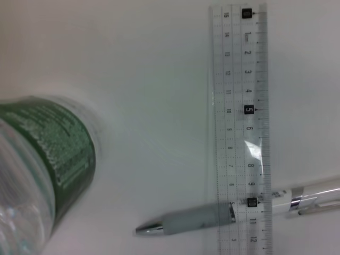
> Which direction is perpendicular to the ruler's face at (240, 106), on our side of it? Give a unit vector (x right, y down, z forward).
x=-0.03, y=0.15, z=-0.99
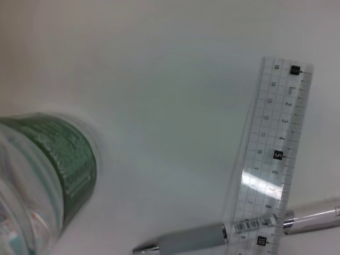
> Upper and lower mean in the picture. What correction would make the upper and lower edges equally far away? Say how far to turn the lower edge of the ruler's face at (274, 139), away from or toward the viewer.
Turn it toward the viewer by 7°.
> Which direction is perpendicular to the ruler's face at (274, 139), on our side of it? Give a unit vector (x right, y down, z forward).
x=-0.01, y=0.07, z=-1.00
